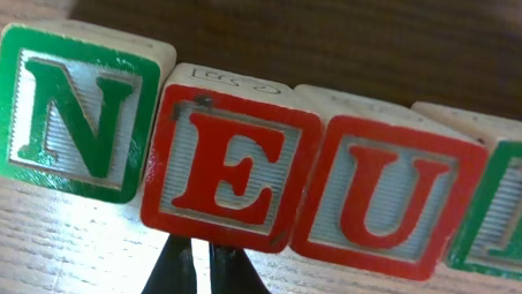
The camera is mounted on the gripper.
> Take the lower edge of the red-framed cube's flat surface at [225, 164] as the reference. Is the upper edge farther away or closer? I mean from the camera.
closer
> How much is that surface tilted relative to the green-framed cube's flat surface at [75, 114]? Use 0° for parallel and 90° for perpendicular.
1 degree
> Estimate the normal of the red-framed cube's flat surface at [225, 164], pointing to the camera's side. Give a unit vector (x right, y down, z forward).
x=0.16, y=0.32, z=-0.93
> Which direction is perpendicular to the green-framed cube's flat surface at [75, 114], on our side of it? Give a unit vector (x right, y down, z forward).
x=0.16, y=0.34, z=-0.93
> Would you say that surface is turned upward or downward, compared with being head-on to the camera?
down
